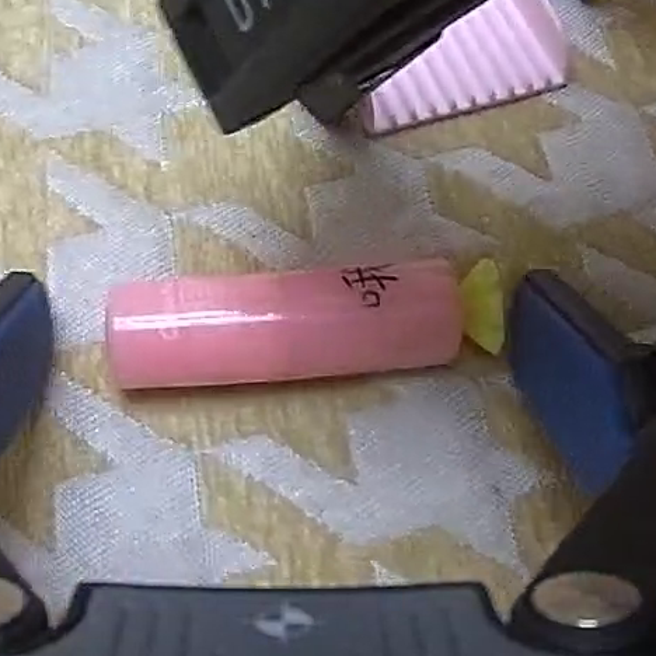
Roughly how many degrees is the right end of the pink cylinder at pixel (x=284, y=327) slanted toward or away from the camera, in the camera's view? 1° away from the camera
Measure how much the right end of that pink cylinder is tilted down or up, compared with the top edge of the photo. 5° up
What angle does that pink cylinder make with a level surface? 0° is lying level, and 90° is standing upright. 1°
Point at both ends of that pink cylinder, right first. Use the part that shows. (x=462, y=310) and (x=105, y=339)
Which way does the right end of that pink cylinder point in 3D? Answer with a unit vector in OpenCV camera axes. [0.99, -0.09, 0.06]
